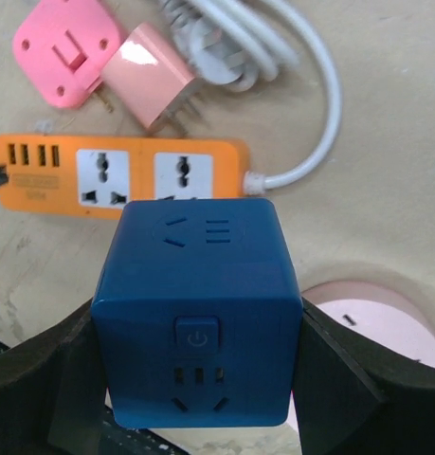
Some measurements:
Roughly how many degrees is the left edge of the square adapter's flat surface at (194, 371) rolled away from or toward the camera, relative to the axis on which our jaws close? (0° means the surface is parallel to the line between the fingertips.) Away by 1°
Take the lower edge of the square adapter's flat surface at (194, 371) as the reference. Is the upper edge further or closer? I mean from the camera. Closer
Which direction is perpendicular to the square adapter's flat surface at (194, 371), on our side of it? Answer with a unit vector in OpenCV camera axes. (0.02, 0.42, -0.91)
